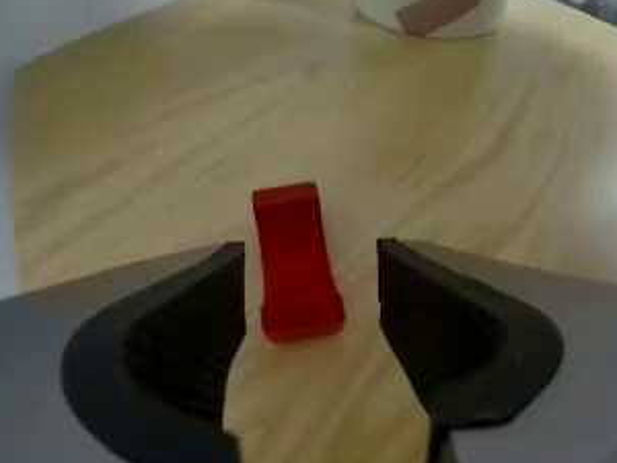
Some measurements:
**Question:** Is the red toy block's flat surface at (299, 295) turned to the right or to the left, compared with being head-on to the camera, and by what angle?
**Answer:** 6° left.

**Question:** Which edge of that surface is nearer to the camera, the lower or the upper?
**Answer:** Lower.

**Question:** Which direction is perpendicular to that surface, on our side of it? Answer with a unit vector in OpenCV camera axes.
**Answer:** x=-0.07, y=-0.37, z=-0.93

